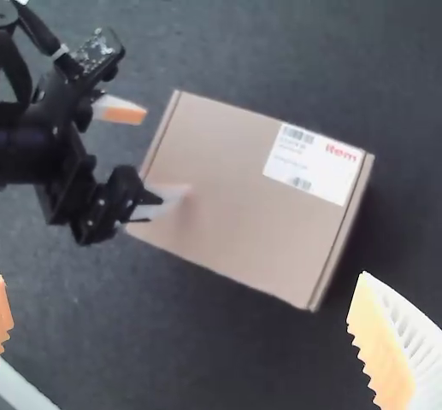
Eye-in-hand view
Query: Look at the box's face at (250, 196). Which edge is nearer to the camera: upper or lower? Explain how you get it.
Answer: Normal (right, down, forward): (-0.31, -0.16, -0.94)
Result: lower
